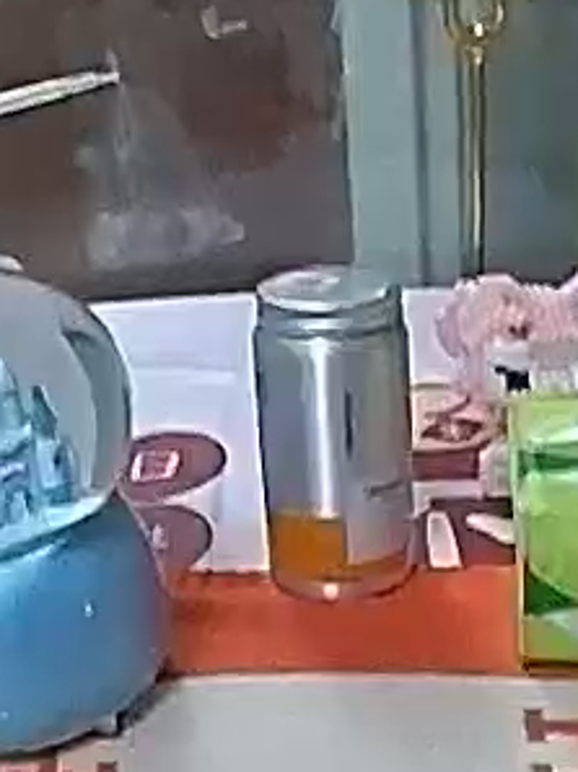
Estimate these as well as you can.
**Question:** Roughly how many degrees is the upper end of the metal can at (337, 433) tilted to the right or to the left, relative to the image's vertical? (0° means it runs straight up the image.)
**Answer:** 6 deg to the left.

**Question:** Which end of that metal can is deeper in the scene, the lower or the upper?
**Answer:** The lower end.

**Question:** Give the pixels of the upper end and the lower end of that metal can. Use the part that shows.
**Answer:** (320, 268) and (354, 599)

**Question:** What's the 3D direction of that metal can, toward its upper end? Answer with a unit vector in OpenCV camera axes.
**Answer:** (-0.11, -0.95, -0.30)

